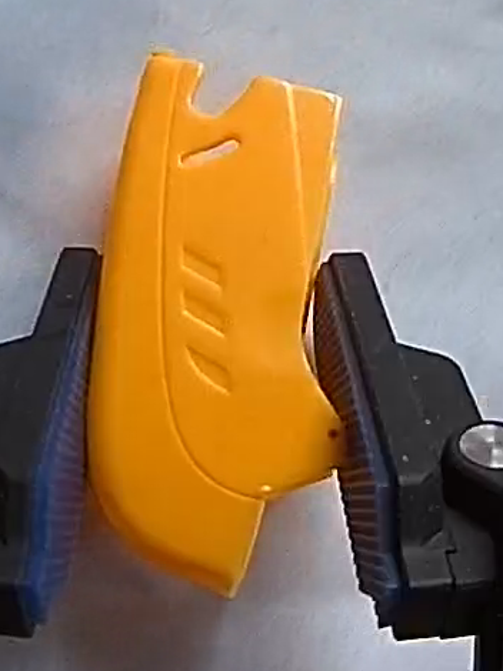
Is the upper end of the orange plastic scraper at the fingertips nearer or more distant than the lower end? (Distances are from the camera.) more distant
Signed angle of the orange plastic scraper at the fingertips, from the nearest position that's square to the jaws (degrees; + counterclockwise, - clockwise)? -8
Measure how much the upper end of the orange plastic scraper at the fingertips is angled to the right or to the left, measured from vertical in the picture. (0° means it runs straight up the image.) 6 degrees to the right
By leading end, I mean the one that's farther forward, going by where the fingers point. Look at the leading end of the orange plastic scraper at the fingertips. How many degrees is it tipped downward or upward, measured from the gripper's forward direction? 47 degrees upward
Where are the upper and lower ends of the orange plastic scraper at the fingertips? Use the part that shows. column 236, row 59 and column 181, row 593
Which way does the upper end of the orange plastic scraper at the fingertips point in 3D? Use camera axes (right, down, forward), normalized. [0.08, -0.98, 0.17]
